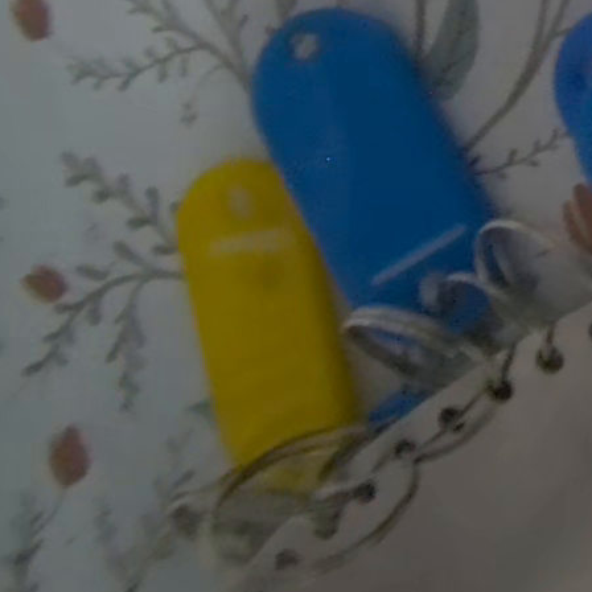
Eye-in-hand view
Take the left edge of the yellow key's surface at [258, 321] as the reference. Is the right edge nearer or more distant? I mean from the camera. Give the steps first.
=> Normal (right, down, forward): [-0.65, 0.33, -0.69]
Result: Nearer
